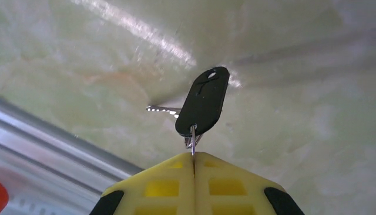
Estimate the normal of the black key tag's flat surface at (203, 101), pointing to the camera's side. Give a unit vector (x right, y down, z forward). x=-0.42, y=-0.73, z=-0.54
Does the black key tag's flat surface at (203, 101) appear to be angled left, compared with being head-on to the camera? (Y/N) Y
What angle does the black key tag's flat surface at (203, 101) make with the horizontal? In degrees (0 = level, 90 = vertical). 85 deg
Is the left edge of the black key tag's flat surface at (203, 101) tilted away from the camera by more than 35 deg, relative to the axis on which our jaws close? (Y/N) N
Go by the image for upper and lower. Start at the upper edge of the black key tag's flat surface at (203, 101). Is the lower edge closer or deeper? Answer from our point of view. closer
